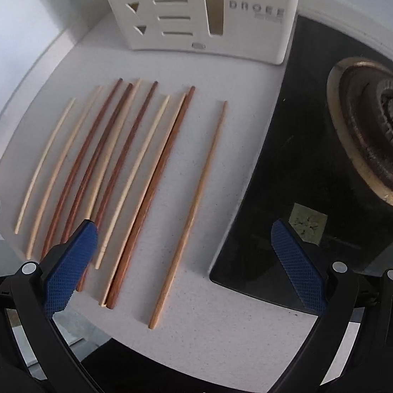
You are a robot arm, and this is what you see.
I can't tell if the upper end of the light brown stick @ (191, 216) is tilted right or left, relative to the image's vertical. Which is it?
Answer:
Right
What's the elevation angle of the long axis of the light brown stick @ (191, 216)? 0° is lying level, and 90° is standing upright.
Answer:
0 degrees
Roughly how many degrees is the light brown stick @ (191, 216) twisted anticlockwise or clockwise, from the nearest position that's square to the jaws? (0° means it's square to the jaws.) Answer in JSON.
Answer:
{"direction": "clockwise", "degrees": 20}
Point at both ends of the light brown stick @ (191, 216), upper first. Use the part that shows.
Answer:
(227, 101) and (151, 329)
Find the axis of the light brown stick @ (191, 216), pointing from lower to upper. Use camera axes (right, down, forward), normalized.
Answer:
[0.31, -0.95, 0.10]
